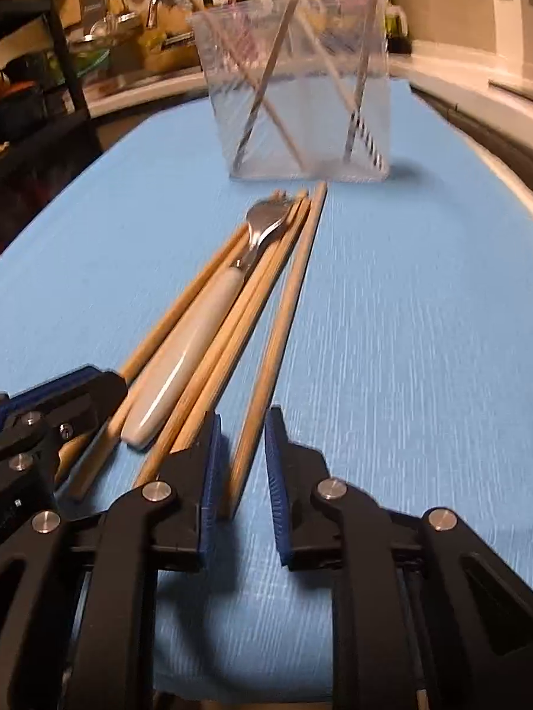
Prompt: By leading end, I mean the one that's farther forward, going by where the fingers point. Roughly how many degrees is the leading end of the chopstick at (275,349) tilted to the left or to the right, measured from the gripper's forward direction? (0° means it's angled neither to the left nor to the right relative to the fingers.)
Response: to the right by 20°

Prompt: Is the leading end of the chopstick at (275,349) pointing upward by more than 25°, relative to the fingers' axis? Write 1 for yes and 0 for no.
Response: 1

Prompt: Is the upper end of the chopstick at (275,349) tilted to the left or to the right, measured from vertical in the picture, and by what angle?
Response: to the right by 16°

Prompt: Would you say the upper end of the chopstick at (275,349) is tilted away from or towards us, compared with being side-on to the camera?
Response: away from us

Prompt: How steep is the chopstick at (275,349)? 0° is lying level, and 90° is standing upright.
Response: 0°

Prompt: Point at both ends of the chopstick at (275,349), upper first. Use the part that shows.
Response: (322,181) and (223,515)

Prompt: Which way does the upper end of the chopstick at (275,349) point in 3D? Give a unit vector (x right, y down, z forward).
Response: x=0.24, y=-0.76, z=0.60

